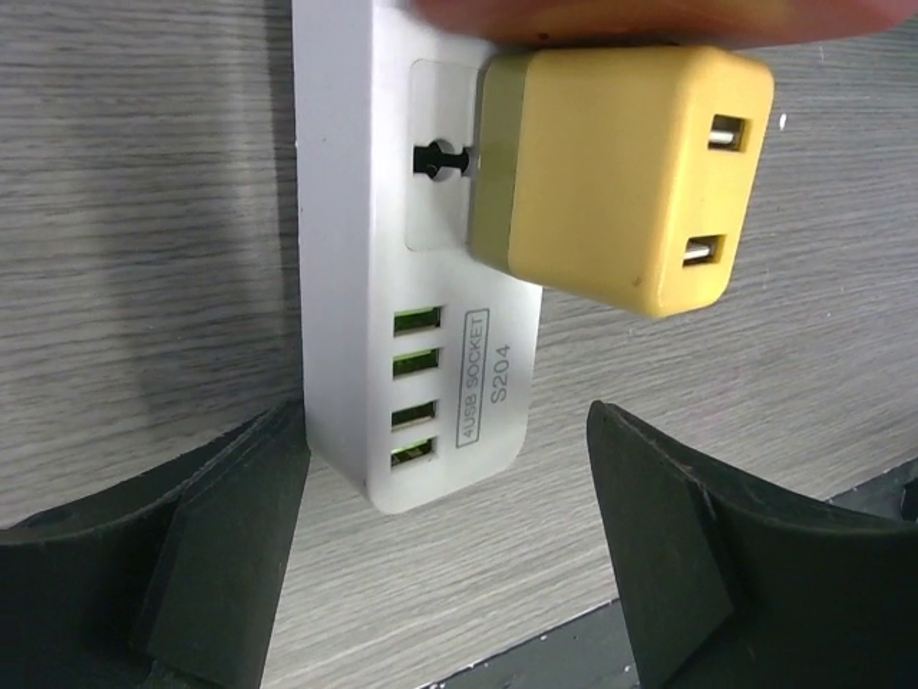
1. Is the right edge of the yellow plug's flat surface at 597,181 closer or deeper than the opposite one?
closer
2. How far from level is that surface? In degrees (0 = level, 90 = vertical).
71 degrees
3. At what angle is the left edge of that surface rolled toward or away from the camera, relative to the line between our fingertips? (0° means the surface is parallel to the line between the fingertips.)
away from the camera by 44 degrees
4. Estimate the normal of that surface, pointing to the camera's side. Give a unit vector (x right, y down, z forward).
[-0.69, 0.21, -0.70]
